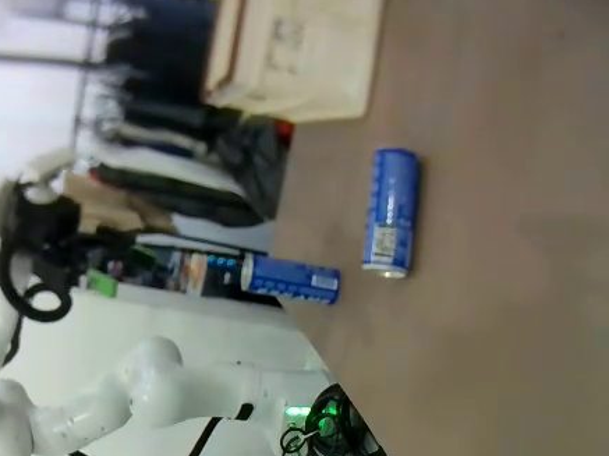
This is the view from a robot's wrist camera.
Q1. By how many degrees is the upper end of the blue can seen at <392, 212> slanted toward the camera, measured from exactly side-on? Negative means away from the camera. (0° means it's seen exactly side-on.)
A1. -14

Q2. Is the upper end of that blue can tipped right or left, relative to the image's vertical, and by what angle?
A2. 7 degrees right.

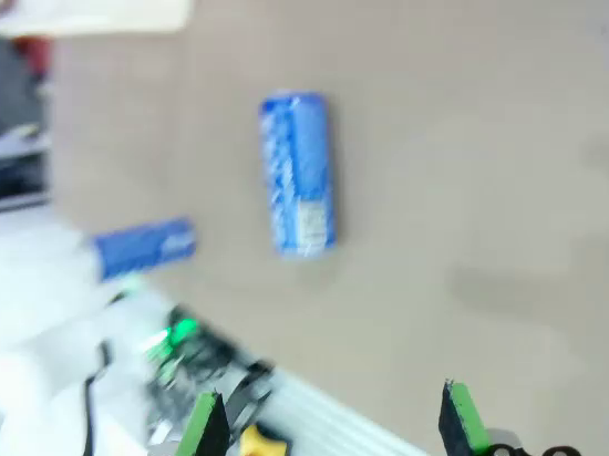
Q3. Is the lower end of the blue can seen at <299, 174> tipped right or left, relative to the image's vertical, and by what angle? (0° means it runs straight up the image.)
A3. 3 degrees right.

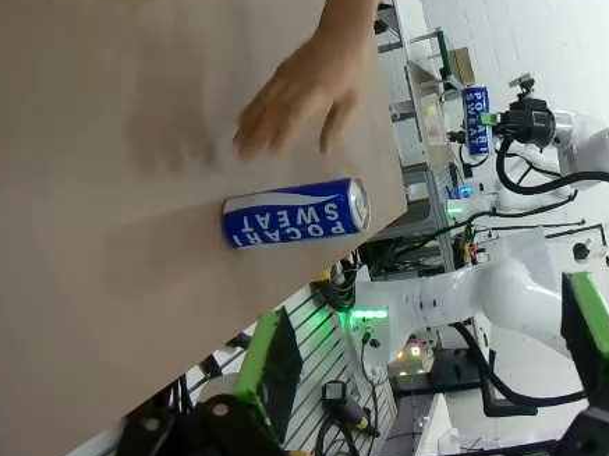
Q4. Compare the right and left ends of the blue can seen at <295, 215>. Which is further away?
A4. The left end.

